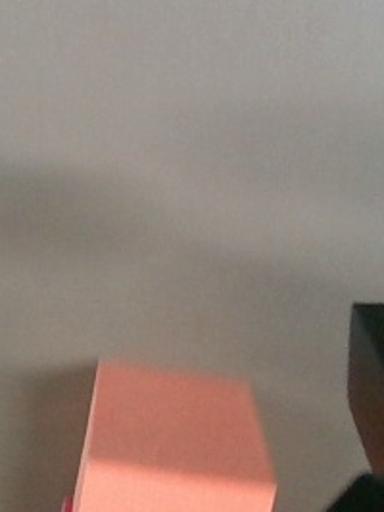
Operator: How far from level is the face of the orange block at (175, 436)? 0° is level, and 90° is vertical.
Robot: 90 degrees
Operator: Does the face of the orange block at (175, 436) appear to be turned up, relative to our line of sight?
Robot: Yes
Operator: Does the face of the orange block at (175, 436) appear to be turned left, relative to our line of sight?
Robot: No
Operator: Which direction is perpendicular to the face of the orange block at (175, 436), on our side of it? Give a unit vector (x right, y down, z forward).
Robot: x=0.18, y=-0.91, z=-0.37
